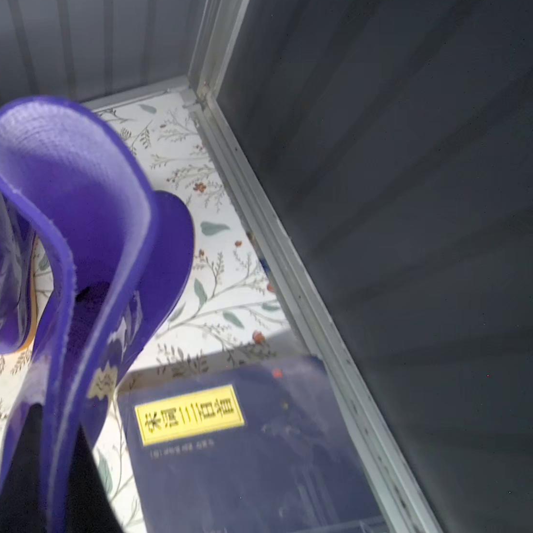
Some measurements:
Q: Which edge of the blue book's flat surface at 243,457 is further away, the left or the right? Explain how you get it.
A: Normal (right, down, forward): x=0.37, y=-0.28, z=-0.89
Result: right
